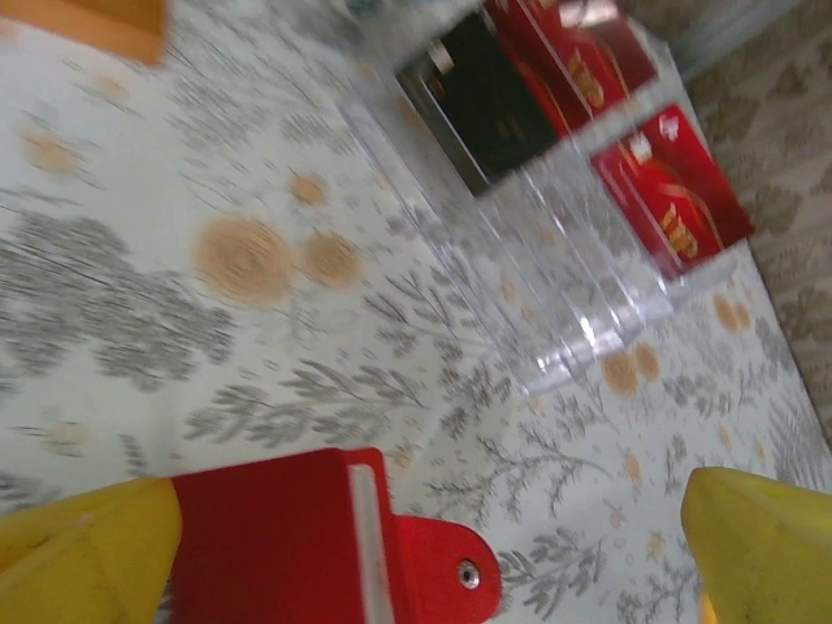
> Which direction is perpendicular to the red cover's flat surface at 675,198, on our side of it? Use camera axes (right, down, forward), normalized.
[-0.21, 0.20, -0.96]
